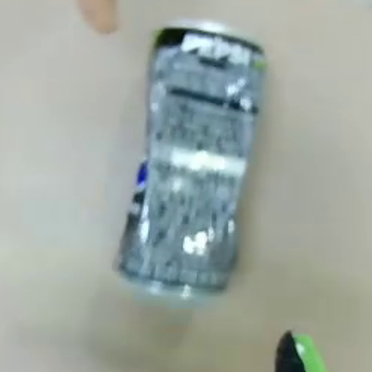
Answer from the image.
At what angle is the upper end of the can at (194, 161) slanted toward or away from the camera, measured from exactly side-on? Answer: 7 degrees away from the camera
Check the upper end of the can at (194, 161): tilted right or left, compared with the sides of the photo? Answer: right
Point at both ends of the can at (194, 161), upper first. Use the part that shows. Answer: (214, 29) and (171, 293)
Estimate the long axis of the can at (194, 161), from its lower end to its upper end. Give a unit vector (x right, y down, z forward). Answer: [0.17, -0.98, 0.06]
